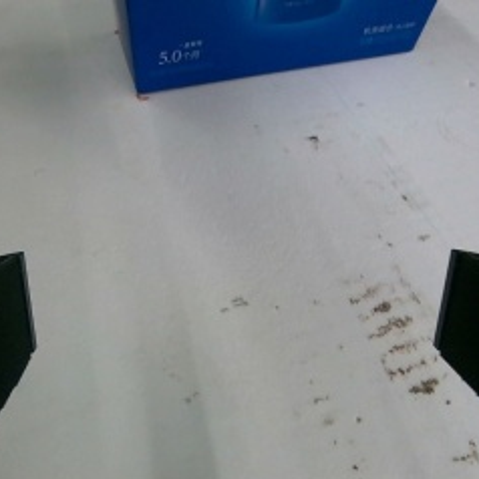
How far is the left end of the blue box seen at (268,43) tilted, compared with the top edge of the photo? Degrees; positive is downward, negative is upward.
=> 5
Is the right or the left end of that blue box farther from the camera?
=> right
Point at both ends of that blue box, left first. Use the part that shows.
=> (123,56) and (431,30)
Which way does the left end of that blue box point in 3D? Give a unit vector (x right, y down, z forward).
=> (-0.94, 0.16, -0.30)
